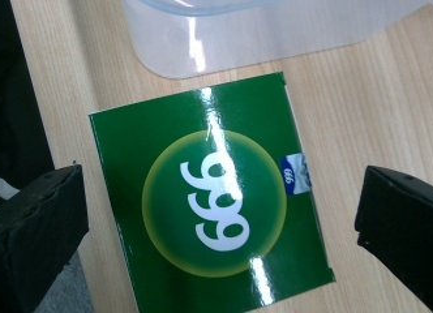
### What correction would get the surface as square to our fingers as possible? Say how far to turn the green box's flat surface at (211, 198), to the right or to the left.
Turn it to the left by 6 degrees

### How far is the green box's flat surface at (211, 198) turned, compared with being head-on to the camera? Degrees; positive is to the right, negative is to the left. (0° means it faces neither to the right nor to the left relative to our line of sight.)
9

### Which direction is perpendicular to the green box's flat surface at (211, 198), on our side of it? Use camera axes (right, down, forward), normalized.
(0.18, -0.02, -0.98)

